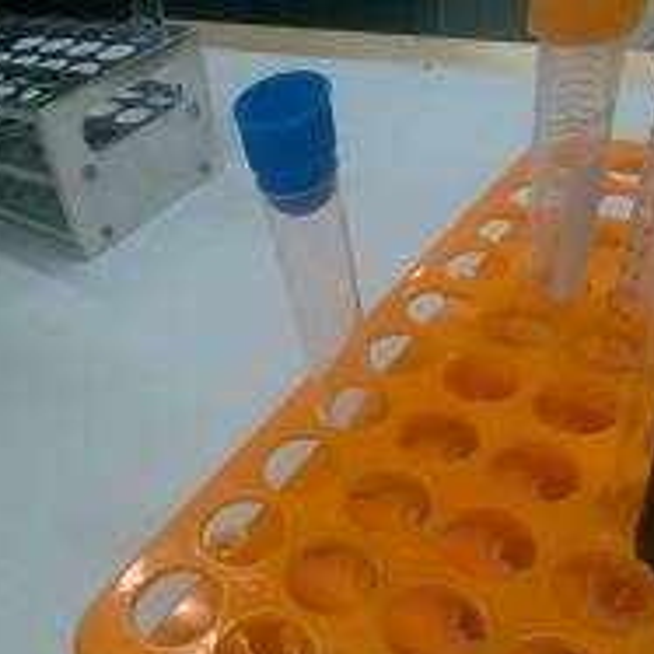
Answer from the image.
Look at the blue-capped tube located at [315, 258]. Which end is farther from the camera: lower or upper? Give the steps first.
Ends: upper [272, 78]; lower [355, 426]
Axis, lower to upper (right, down, forward): (-0.16, -0.65, -0.75)
Result: The lower end.

